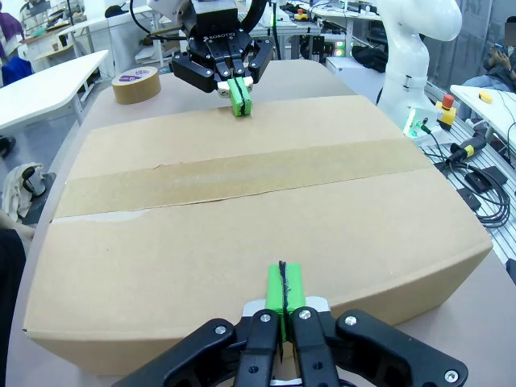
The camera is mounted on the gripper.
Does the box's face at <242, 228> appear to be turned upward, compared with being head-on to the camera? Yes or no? yes
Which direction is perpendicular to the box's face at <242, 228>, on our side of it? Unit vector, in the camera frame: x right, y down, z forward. x=-0.02, y=-0.72, z=-0.70
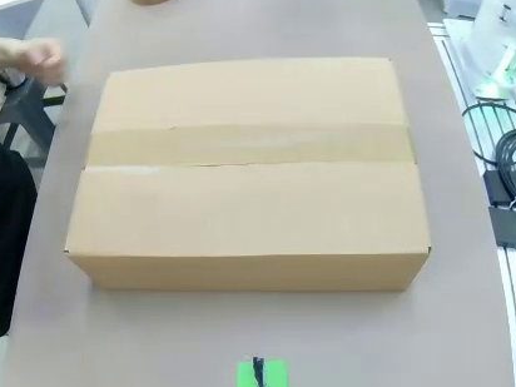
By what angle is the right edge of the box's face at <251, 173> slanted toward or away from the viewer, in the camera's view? 5 degrees toward
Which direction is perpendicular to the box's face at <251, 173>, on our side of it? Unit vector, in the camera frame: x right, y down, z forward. x=-0.06, y=-0.50, z=-0.86
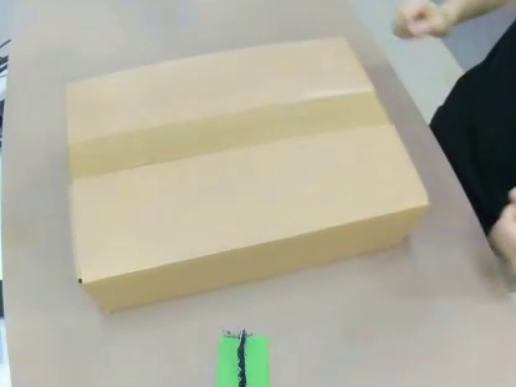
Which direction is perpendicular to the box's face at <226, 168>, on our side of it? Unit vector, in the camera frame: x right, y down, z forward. x=0.05, y=-0.51, z=-0.86
